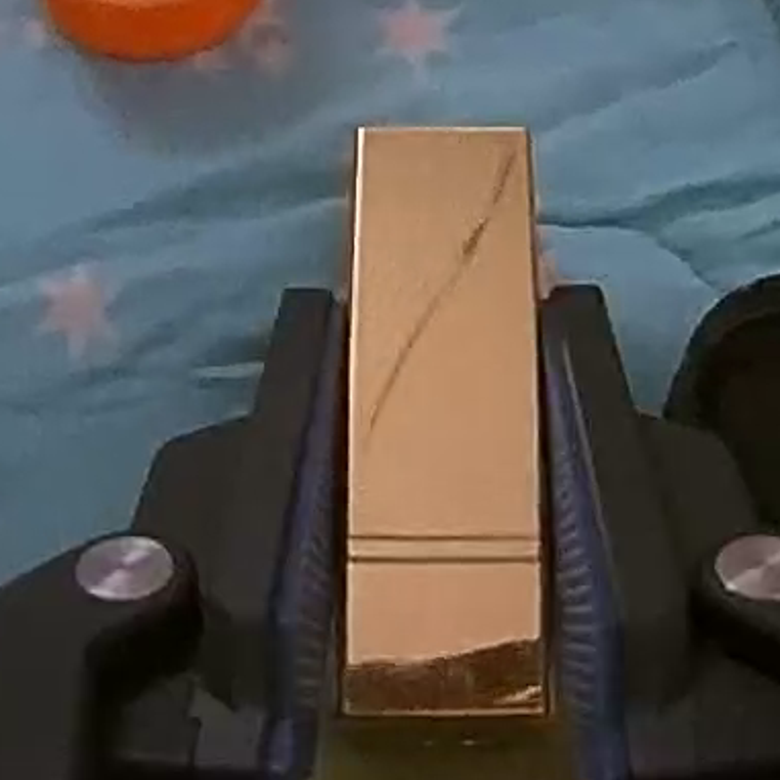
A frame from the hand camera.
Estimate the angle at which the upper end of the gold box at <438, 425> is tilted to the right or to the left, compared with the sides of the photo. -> right by 1 degree
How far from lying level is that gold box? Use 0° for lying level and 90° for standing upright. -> 1 degree
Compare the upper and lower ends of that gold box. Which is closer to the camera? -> lower
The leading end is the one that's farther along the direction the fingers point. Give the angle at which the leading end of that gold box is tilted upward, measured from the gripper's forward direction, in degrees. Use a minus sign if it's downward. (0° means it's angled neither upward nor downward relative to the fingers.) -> 35
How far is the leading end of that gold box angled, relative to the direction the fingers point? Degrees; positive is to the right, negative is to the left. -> 1
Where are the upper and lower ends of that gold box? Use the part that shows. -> <442, 128> and <435, 719>
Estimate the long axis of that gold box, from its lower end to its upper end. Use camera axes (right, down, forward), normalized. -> [0.03, -0.93, 0.37]
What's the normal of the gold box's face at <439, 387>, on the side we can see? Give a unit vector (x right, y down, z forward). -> [-0.06, -0.38, -0.92]
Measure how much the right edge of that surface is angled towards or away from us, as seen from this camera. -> towards by 2 degrees
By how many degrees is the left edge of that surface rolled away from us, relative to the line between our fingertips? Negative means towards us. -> 2
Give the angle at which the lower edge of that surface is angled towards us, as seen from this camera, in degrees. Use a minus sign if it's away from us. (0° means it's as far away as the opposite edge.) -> 22
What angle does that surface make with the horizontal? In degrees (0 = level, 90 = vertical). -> 6 degrees
